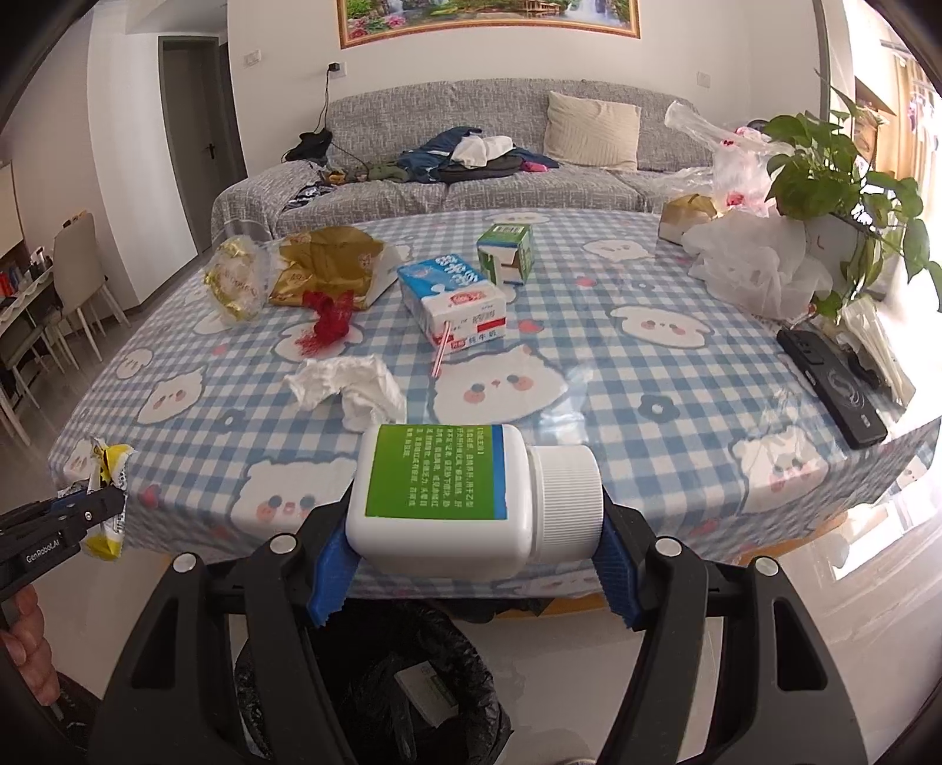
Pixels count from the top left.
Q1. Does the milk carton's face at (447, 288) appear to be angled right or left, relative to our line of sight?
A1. left

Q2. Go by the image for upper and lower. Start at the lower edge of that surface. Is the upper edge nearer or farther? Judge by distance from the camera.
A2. farther

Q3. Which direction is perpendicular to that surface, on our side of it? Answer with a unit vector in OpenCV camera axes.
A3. (-0.07, -0.73, -0.68)

